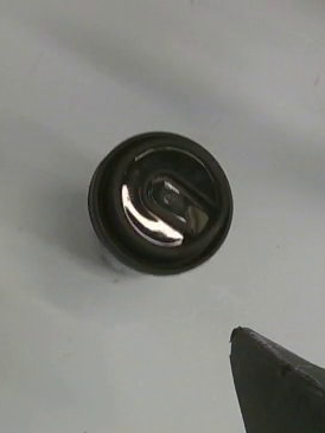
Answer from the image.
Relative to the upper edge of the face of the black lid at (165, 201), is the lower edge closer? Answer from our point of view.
yes
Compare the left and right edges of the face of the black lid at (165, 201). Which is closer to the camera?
the left edge
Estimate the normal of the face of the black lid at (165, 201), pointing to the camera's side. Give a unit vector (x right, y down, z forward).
[0.29, -0.24, -0.93]
